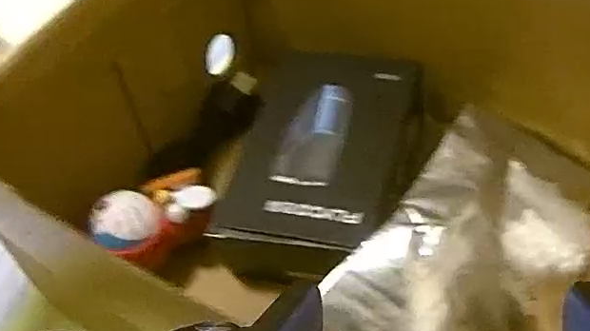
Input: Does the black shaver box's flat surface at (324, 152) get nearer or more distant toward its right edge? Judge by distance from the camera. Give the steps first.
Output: Normal (right, down, forward): x=-0.17, y=-0.64, z=-0.75
Result: Nearer.
